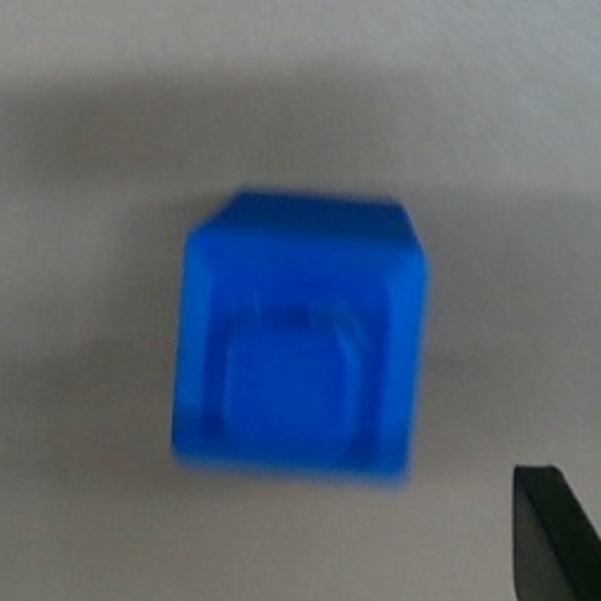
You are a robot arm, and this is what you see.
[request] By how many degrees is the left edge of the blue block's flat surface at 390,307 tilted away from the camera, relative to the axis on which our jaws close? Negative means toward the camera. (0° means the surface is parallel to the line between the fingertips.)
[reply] 2
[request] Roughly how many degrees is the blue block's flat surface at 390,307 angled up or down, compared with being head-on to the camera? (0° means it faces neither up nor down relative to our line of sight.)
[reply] Down by 7°
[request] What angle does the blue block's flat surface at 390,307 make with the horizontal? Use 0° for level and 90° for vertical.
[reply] 6°
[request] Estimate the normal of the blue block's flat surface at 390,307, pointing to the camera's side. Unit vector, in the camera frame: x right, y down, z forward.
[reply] x=-0.05, y=0.12, z=-0.99
